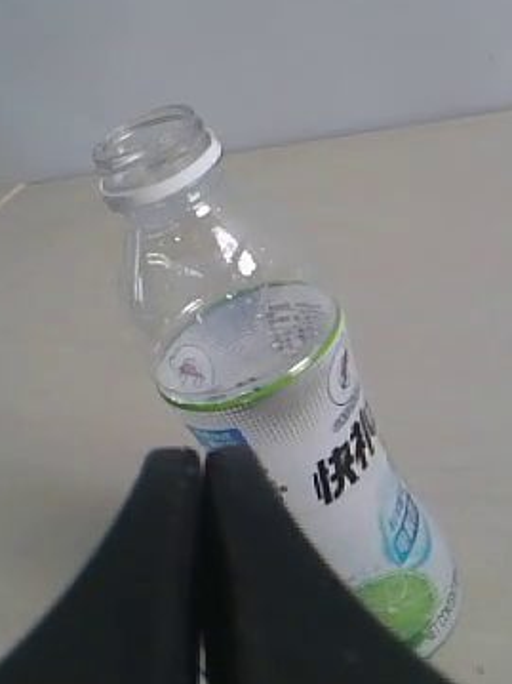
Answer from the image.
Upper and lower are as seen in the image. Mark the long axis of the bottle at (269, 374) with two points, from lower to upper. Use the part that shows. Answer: (437, 649) and (118, 128)
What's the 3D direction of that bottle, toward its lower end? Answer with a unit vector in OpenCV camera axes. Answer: x=0.46, y=0.75, z=0.47
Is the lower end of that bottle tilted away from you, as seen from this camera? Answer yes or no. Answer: Yes
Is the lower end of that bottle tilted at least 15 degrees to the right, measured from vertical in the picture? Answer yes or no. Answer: Yes
